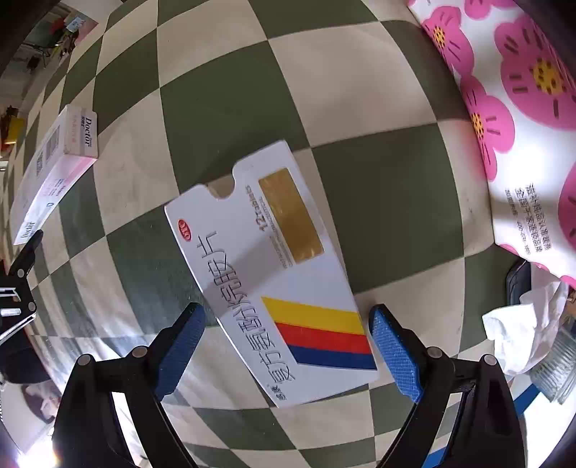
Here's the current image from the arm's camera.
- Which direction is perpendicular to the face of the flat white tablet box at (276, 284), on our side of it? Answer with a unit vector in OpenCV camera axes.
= x=-0.05, y=0.10, z=-0.99
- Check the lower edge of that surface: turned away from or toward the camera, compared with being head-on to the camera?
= Away.
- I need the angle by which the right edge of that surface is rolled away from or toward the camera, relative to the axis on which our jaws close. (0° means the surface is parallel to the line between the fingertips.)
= Toward by 3°.
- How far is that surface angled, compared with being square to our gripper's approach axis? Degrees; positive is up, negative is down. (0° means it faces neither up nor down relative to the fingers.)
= 6
